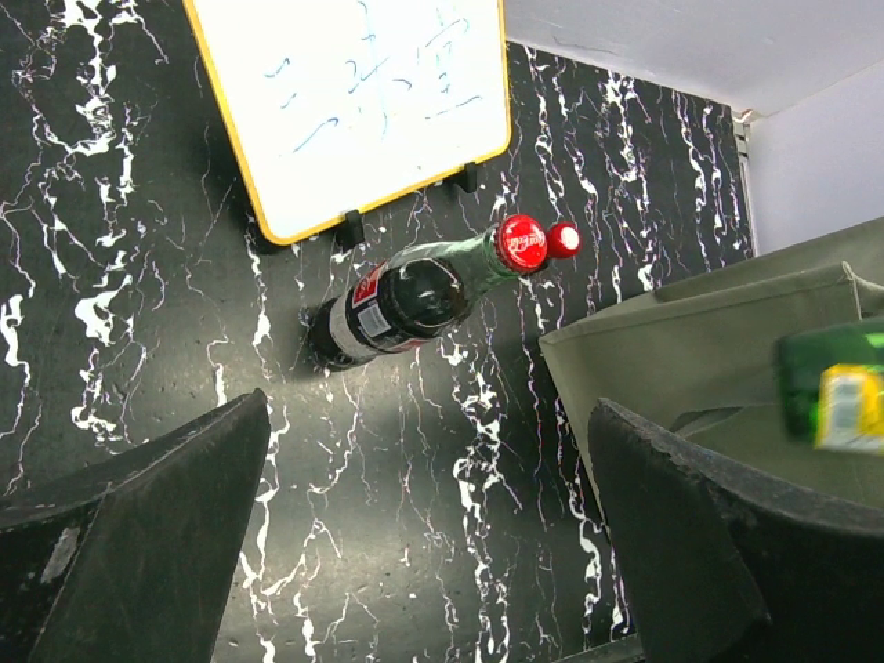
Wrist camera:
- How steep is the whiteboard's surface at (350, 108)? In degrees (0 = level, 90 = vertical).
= 33 degrees
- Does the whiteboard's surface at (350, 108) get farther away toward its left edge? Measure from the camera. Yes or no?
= no
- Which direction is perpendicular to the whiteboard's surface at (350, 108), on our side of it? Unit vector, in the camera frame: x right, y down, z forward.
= x=0.65, y=0.33, z=-0.68
